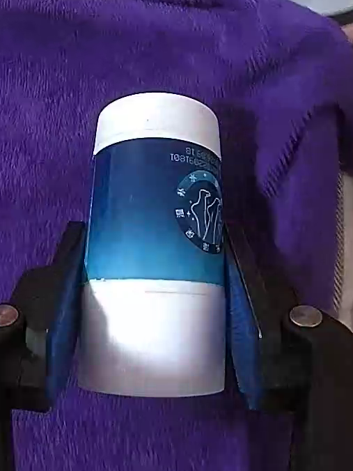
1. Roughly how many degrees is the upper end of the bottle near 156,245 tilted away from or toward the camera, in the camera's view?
11° away from the camera
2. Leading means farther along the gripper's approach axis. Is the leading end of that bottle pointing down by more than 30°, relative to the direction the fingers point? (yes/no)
no
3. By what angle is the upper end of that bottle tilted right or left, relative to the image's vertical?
1° right
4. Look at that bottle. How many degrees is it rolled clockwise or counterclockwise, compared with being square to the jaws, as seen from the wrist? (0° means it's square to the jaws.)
1° clockwise
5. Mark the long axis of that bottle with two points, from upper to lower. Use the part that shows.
159,92 and 153,396
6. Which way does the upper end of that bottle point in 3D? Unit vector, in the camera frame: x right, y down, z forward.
(0.00, -0.98, 0.19)
